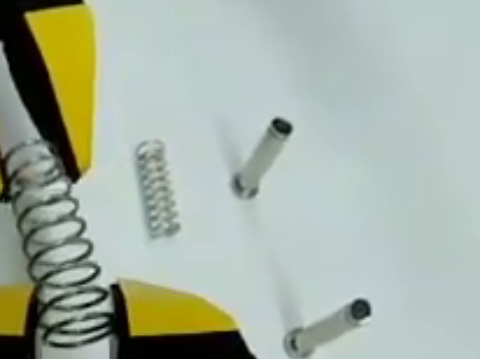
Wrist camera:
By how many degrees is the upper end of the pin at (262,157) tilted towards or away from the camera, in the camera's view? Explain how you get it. Ends: upper (287,119); lower (236,195)
Axis, lower to upper (right, down, forward): x=0.31, y=-0.47, z=-0.83
Result: 53° towards the camera
